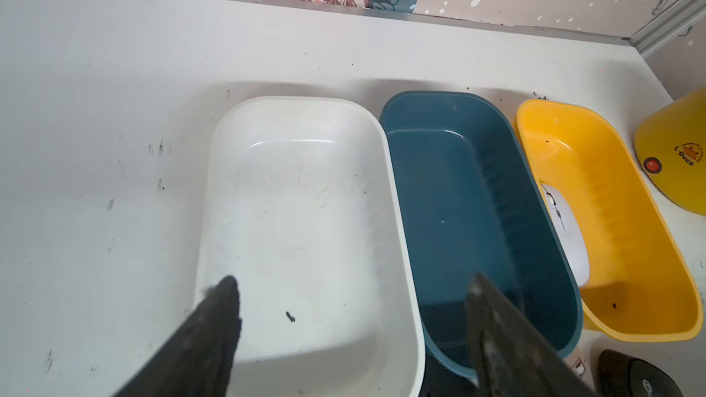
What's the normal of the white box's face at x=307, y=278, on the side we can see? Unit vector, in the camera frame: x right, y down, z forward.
[0.23, -0.29, -0.93]
